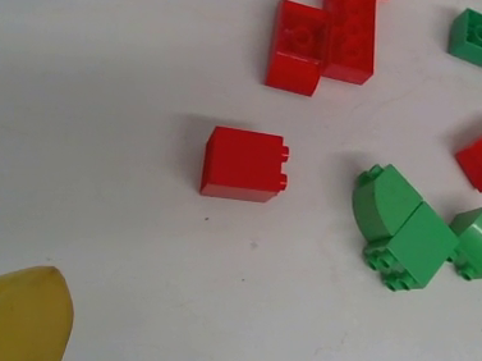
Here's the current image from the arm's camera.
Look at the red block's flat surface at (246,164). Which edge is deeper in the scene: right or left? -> right
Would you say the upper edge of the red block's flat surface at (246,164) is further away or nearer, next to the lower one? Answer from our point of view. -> further away
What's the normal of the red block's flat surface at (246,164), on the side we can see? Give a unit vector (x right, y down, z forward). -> (0.20, -0.17, -0.96)
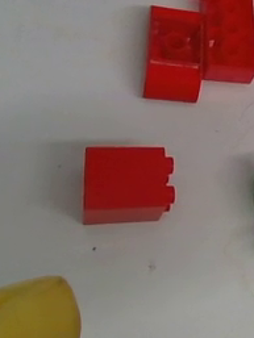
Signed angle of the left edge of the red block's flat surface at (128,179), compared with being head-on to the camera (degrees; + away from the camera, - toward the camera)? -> -4
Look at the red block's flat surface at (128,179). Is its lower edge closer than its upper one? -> yes
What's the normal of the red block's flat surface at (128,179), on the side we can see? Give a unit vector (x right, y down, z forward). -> (0.07, -0.27, -0.96)
